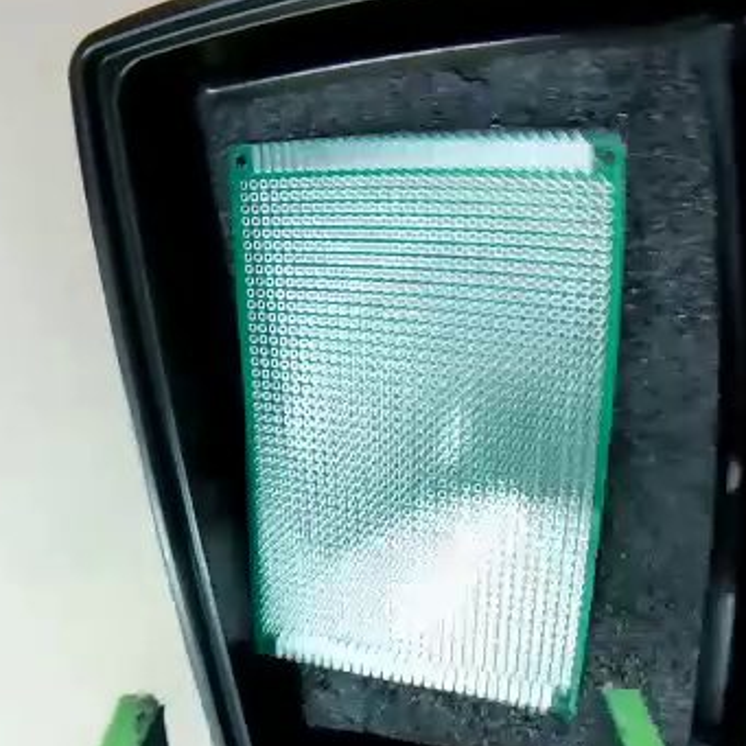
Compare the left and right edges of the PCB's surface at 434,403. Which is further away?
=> the left edge
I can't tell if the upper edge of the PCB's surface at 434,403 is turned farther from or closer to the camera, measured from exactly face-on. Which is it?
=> closer
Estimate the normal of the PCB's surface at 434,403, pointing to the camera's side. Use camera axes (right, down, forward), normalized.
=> [-0.32, 0.21, -0.92]
